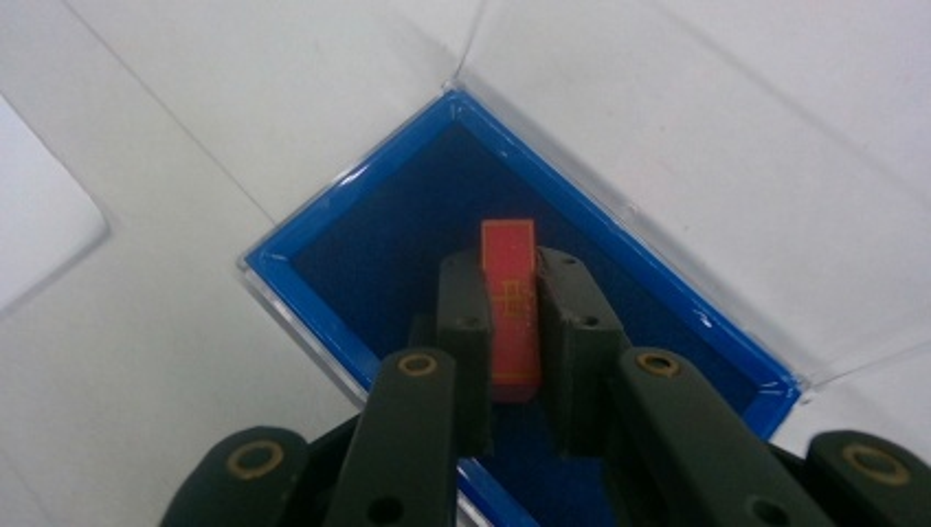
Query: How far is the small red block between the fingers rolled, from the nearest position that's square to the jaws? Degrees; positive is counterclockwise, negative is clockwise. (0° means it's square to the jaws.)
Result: 2
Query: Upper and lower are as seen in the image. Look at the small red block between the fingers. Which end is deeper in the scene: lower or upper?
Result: upper
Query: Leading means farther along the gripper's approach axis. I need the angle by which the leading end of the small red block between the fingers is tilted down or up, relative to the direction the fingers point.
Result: 50° up
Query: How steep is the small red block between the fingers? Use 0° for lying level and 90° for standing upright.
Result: 4°
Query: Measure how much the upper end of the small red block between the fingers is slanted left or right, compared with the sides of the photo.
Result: 4° left
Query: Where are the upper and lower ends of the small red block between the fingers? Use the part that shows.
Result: x=505, y=219 and x=517, y=403
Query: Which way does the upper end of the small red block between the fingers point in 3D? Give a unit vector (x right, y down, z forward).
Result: x=-0.03, y=-0.93, z=0.38
